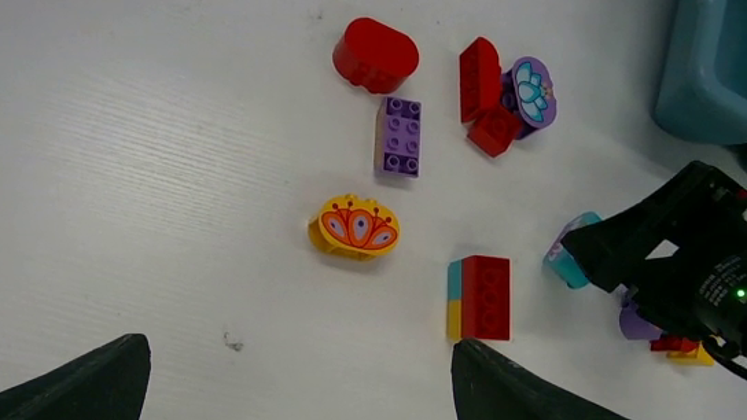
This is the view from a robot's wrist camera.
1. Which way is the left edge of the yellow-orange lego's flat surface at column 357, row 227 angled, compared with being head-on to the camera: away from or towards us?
Towards
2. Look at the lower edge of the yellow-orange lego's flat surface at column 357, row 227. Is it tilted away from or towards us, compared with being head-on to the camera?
Towards
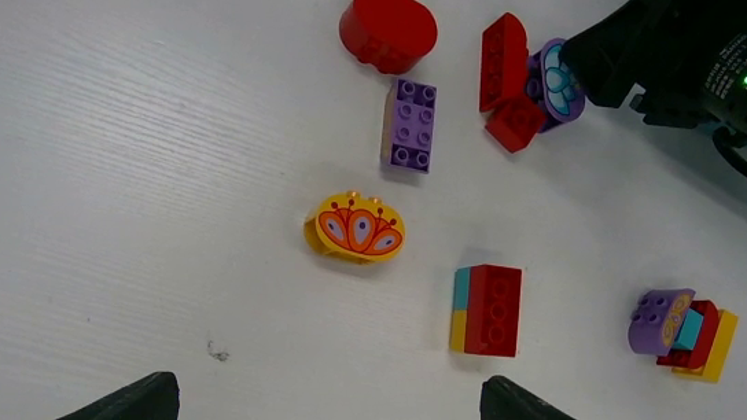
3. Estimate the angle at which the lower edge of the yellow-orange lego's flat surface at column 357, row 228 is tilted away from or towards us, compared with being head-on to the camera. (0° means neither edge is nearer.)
7 degrees towards
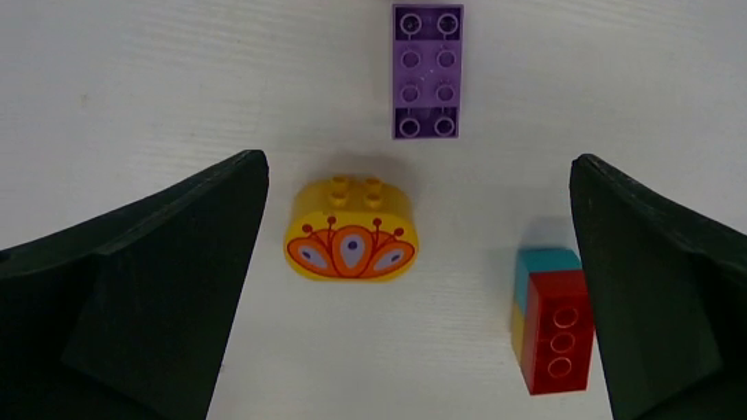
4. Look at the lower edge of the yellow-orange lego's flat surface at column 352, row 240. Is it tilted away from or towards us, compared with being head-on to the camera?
Away
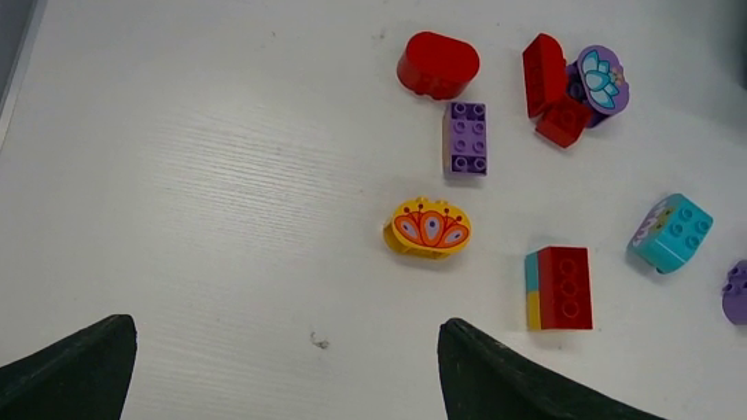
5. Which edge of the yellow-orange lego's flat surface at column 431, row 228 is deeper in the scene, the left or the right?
Right
